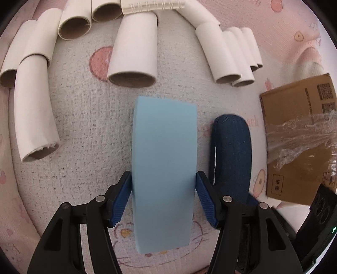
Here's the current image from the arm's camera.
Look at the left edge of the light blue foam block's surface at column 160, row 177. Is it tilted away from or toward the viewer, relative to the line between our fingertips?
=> toward the viewer
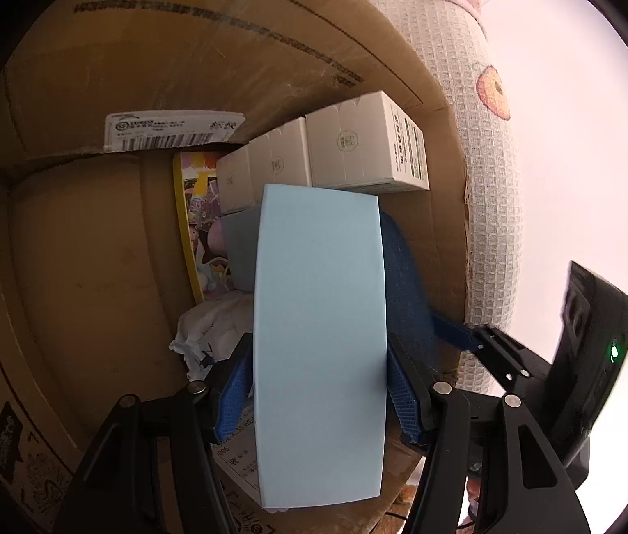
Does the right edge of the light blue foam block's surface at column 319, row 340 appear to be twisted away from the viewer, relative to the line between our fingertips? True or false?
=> true
